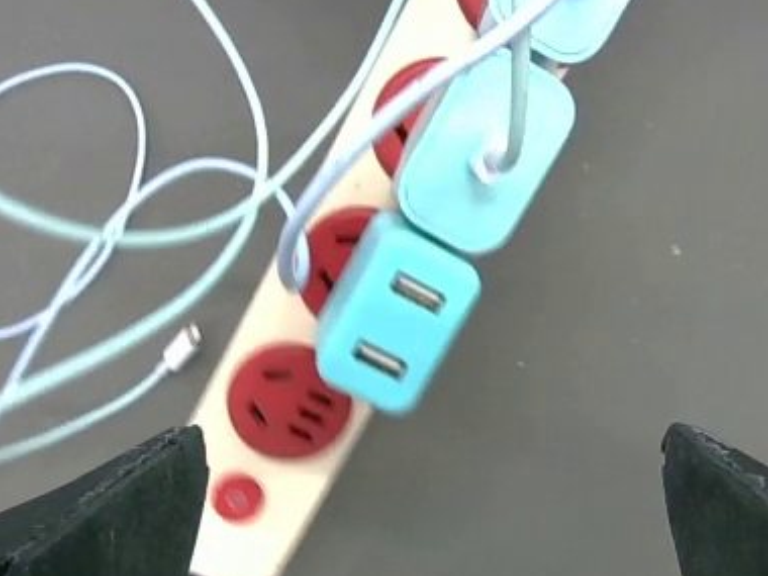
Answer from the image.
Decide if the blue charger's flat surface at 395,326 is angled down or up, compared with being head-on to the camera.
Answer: down
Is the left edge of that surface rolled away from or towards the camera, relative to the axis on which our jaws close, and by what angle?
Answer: away by 2 degrees
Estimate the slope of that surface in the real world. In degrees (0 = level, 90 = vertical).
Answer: 34 degrees
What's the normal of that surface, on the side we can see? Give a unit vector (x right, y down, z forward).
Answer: [-0.10, 0.27, -0.96]
